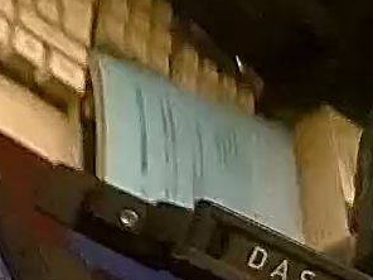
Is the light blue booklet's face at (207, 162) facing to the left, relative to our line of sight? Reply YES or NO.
NO
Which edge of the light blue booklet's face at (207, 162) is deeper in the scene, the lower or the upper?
The upper edge.
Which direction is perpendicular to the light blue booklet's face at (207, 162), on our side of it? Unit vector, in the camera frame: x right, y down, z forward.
(0.69, -0.46, -0.55)
